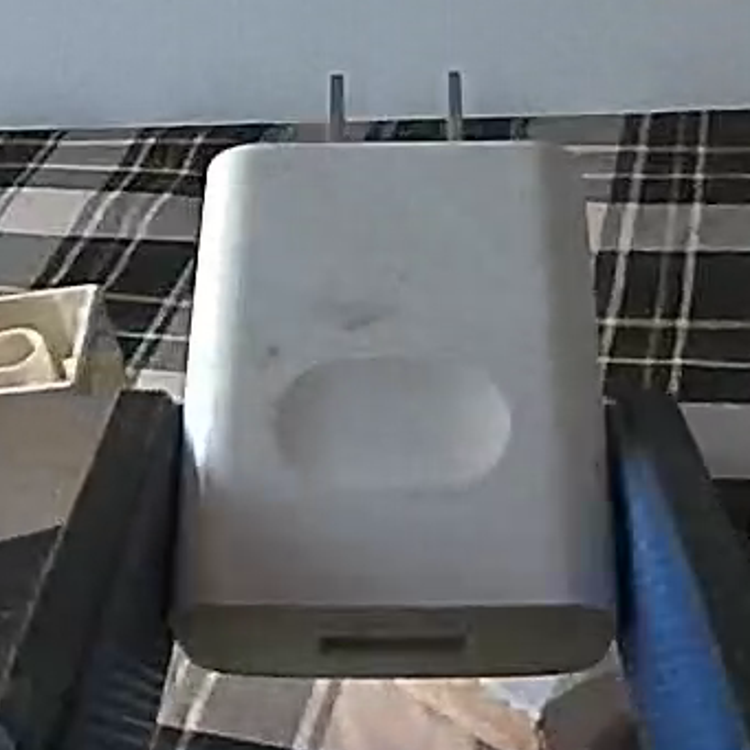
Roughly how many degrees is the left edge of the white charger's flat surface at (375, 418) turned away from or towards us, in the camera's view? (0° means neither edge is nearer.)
away by 3 degrees
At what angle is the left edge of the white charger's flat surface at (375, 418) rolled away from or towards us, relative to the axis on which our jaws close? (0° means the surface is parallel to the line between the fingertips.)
away by 2 degrees
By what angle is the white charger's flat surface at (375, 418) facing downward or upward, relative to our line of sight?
up by 22 degrees
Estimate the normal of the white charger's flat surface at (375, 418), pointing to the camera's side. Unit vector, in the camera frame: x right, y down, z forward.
(-0.05, -0.40, -0.91)
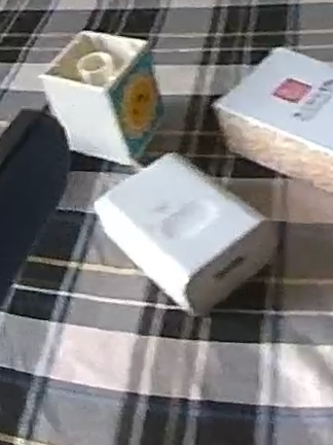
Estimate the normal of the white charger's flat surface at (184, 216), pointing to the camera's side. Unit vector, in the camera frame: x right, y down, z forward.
(-0.21, -0.62, -0.76)
